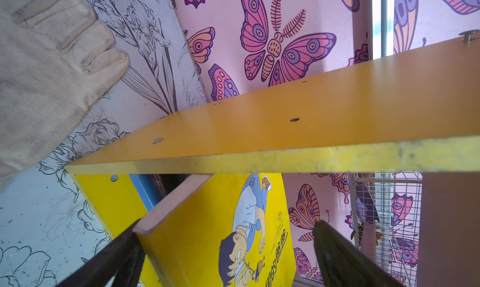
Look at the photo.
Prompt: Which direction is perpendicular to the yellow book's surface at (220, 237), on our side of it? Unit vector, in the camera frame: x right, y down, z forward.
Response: (0.86, -0.03, -0.50)

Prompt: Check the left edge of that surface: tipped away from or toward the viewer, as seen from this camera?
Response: Toward.

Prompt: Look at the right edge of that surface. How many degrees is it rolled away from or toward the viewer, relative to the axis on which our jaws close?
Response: 56 deg away.

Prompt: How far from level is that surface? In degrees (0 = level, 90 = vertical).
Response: 5 deg.

